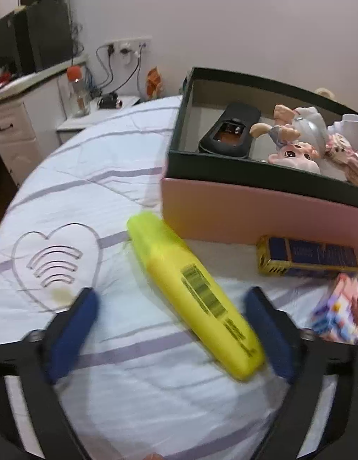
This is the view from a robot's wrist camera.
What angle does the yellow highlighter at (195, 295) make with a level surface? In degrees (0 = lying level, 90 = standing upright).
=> 3°.
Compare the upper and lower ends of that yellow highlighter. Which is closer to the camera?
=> Lower.
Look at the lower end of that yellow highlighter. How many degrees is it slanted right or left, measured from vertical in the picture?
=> 38° right.
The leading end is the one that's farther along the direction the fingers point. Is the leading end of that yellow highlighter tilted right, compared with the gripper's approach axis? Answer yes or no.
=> No.
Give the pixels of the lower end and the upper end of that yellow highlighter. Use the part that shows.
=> (257, 373) and (134, 214)
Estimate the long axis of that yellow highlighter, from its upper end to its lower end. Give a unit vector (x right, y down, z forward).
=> (0.58, 0.69, -0.43)
